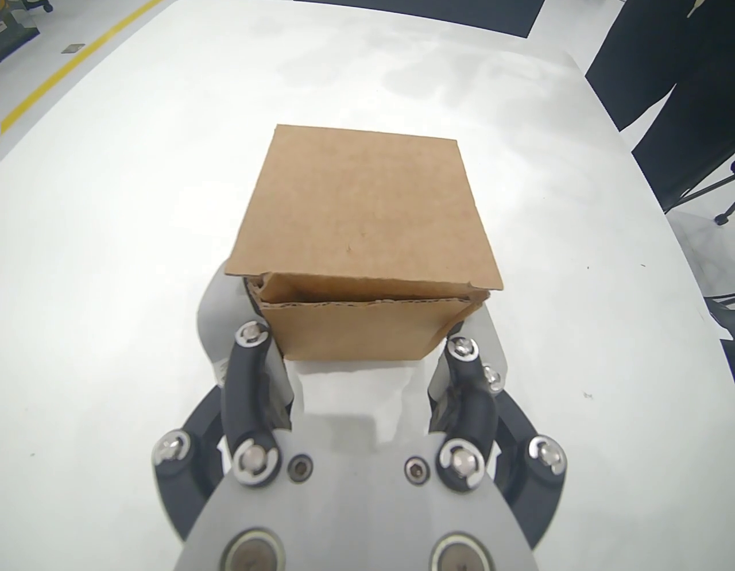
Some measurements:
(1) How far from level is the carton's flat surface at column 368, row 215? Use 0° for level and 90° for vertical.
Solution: 5°
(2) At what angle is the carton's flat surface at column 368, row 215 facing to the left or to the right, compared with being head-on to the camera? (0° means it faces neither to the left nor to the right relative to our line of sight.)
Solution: right by 8°
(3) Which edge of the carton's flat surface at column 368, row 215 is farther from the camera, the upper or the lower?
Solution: upper
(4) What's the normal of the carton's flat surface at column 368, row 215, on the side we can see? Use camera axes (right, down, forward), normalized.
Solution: (0.10, -0.51, -0.86)
